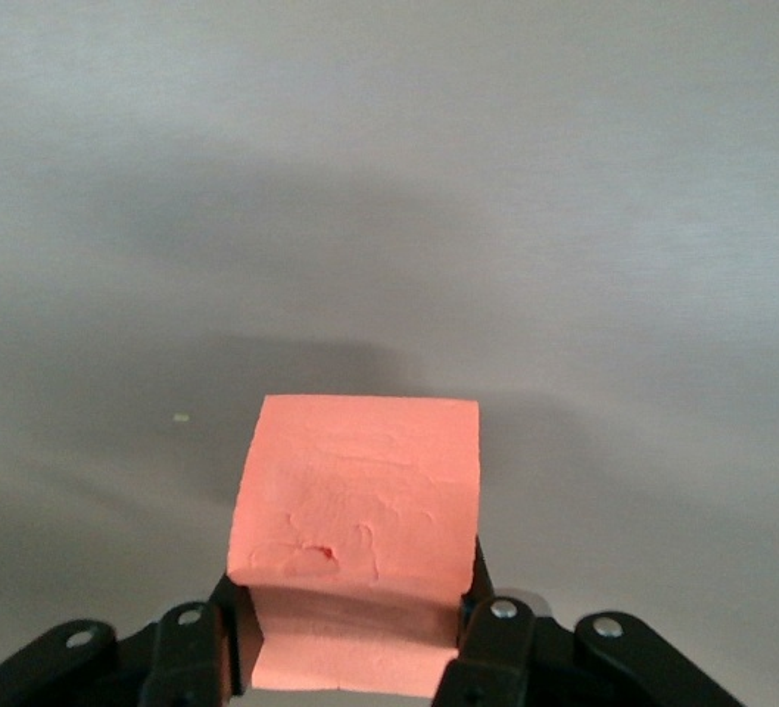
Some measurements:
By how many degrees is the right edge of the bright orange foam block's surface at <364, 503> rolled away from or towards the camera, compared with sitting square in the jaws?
1 degree towards.

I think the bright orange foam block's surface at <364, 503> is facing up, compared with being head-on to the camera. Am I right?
Yes.

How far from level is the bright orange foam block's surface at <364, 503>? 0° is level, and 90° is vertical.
58 degrees.

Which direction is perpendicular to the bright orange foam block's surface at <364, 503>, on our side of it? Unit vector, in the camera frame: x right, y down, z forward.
x=-0.03, y=-0.71, z=-0.71

